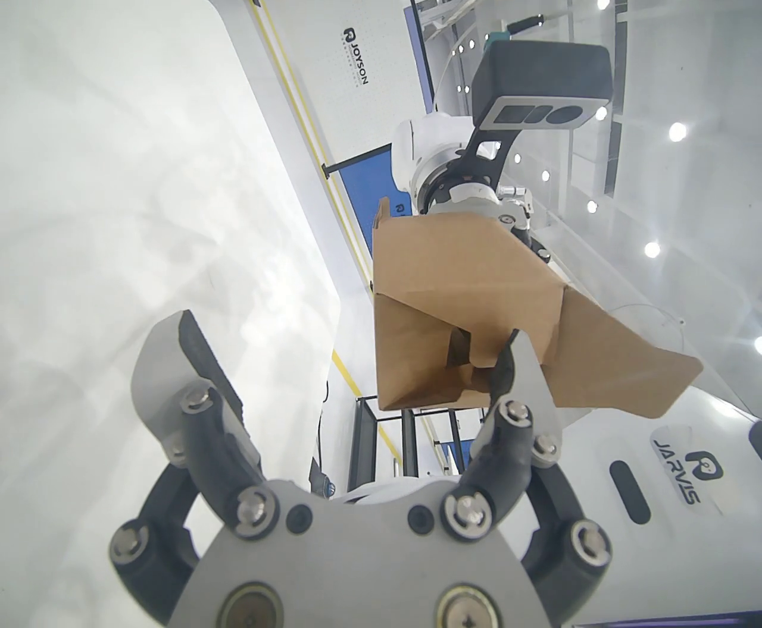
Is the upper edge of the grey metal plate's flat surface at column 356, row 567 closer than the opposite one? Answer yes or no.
no
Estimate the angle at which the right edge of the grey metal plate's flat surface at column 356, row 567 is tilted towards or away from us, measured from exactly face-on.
0 deg
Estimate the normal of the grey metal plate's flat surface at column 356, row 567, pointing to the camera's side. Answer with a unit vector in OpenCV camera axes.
[0.05, -0.81, -0.58]
